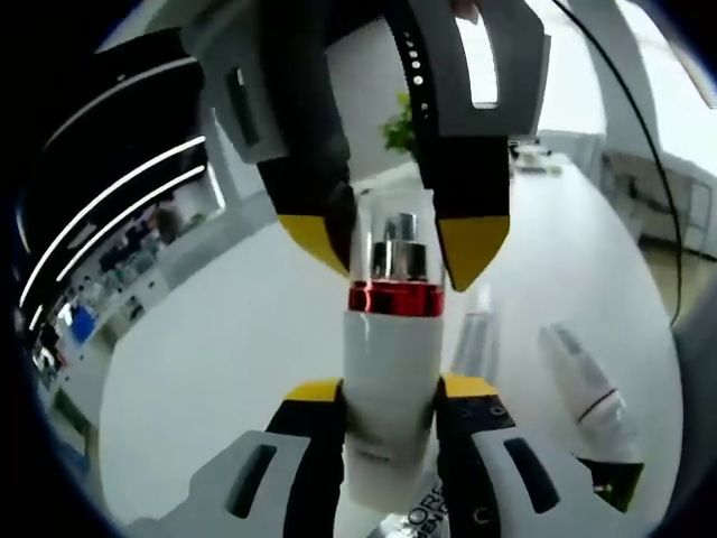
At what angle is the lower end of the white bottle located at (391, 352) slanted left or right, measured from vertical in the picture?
left by 3°

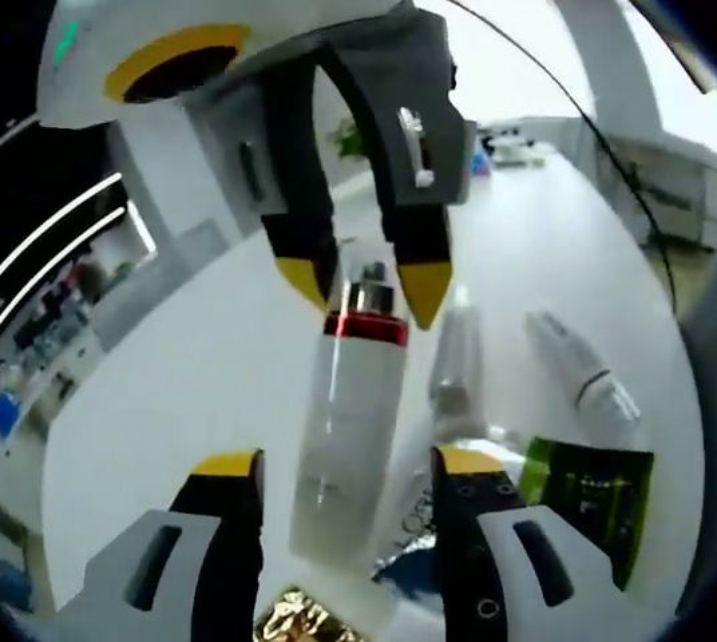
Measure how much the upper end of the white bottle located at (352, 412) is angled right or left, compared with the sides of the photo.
right by 8°

